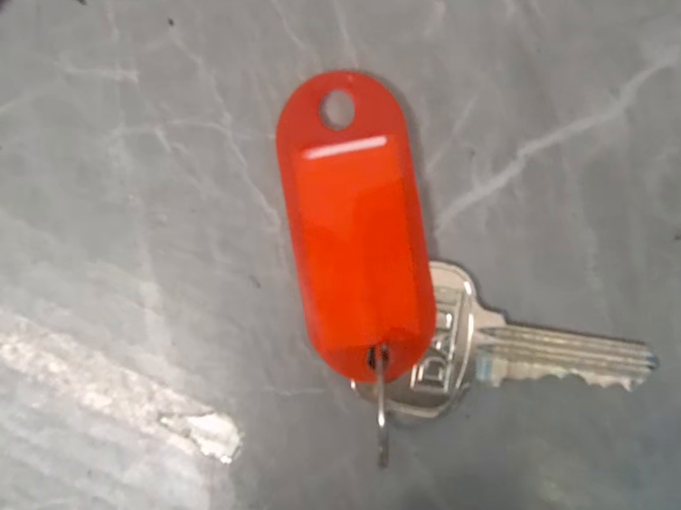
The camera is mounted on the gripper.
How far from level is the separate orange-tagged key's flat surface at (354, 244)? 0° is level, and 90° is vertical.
3 degrees.
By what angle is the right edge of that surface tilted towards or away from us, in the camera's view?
3 degrees towards.
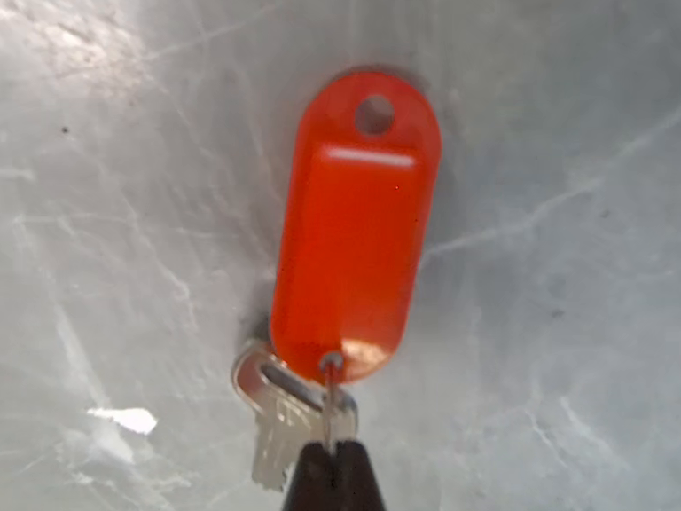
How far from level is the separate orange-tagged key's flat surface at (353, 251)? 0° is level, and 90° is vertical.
14 degrees.
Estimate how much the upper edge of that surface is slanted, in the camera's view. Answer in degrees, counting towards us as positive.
28
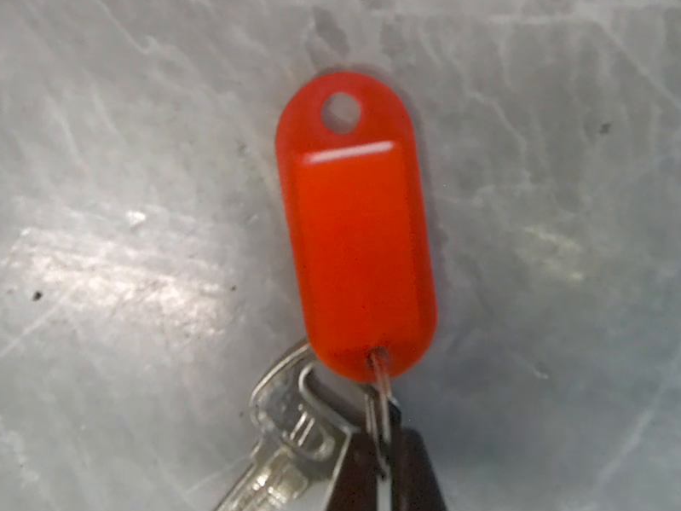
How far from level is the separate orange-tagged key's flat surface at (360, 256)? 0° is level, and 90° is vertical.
1 degree.
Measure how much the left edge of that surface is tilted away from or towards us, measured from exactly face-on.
0 degrees.
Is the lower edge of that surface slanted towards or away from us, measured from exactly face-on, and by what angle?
24 degrees away.
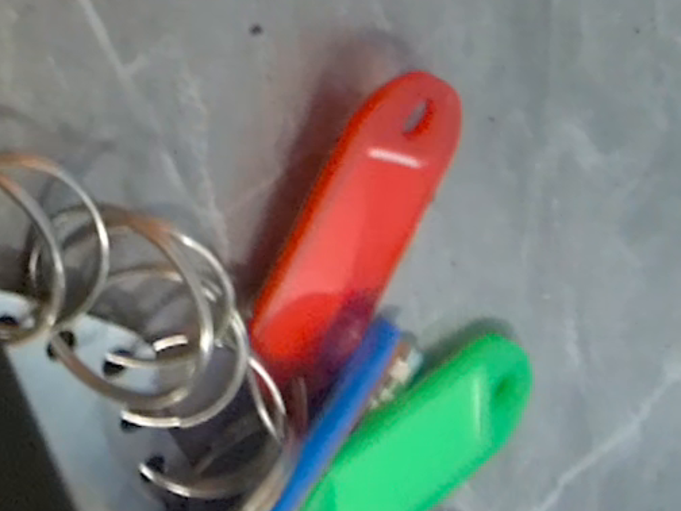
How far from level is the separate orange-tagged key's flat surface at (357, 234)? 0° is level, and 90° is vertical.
1 degree.
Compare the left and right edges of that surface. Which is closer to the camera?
Left.
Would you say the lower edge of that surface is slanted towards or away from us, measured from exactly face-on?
Away.
